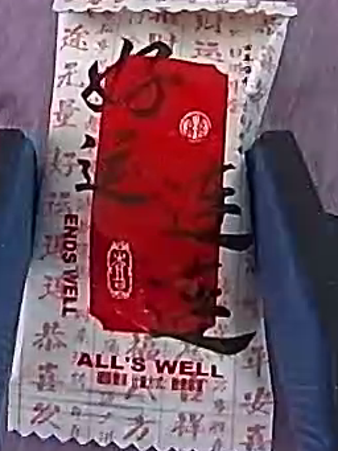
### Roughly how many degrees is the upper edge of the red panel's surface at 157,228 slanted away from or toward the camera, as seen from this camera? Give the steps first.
Normal (right, down, forward): (-0.06, -0.03, -1.00)
Result: Away from the camera by 1 degree.

